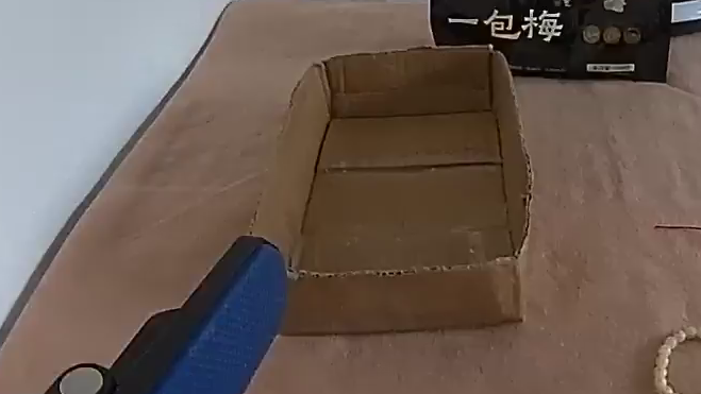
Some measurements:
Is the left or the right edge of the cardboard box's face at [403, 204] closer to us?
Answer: The right edge.
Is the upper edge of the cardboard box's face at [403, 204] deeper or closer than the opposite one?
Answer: Deeper.
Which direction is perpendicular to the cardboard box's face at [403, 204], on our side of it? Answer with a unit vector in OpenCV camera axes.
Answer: [-0.17, -0.76, -0.62]
